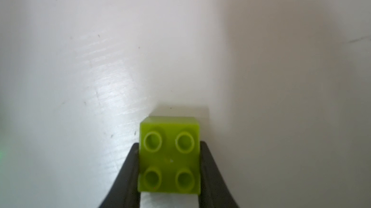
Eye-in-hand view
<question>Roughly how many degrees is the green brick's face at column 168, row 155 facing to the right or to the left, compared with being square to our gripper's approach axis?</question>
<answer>3 degrees to the left</answer>
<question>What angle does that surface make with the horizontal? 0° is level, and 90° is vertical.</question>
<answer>2 degrees</answer>
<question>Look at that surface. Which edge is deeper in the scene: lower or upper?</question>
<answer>the lower edge</answer>
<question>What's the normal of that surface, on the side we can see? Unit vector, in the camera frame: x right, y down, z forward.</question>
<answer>(0.08, 0.10, -0.99)</answer>
